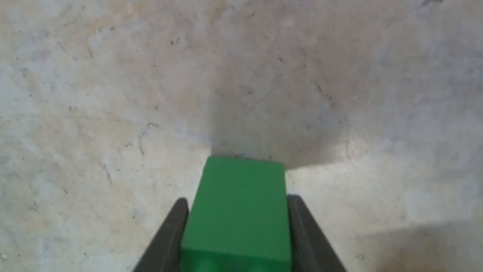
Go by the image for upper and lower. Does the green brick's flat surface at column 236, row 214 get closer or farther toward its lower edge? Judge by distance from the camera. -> Closer
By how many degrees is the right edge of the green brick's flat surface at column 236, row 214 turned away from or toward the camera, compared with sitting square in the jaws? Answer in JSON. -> {"direction": "away", "degrees": 3}
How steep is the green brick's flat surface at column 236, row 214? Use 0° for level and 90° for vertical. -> 89 degrees
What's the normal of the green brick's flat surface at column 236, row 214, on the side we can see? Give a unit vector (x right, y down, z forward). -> (0.06, -0.84, -0.54)
